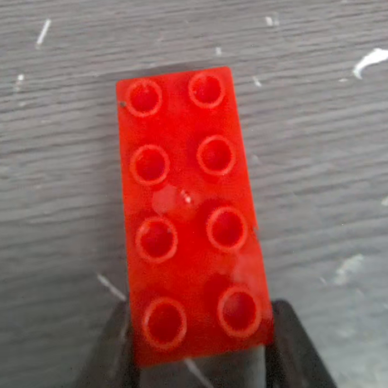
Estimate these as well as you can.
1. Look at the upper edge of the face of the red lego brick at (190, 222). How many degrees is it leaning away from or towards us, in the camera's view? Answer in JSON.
{"direction": "away", "degrees": 5}
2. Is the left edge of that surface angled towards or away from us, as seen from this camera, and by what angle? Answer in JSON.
{"direction": "away", "degrees": 1}
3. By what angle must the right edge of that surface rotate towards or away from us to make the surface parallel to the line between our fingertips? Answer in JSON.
{"turn": "none", "degrees": 0}
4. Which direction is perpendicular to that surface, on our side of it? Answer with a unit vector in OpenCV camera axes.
x=0.00, y=-0.15, z=-0.99
